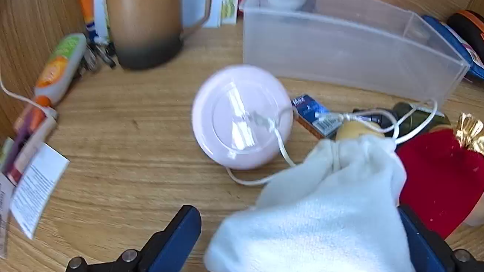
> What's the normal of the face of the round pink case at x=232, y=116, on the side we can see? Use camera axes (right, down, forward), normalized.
[0.07, -0.13, -0.99]
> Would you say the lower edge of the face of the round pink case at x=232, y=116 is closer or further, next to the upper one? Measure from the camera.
Closer
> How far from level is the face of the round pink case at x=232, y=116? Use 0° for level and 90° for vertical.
32 degrees
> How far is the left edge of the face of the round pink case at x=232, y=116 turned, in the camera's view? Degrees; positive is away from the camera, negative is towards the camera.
-2
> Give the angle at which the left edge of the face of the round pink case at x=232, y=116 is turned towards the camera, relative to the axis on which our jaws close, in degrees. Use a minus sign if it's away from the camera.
17
